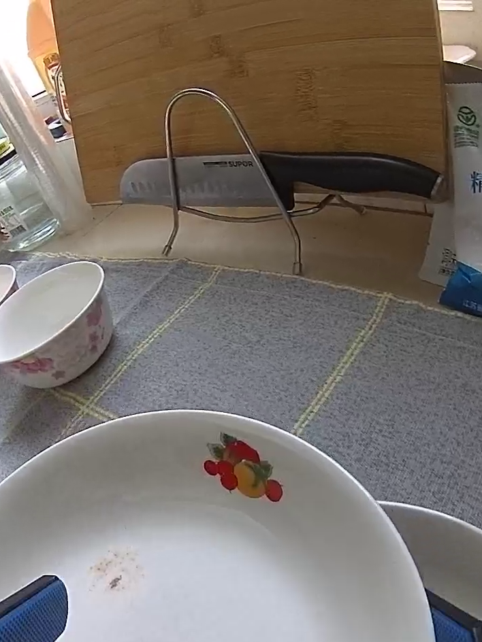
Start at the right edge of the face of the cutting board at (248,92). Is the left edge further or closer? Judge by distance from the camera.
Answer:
Further.
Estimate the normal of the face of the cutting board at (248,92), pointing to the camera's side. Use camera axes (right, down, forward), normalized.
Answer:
(-0.56, 0.37, -0.74)
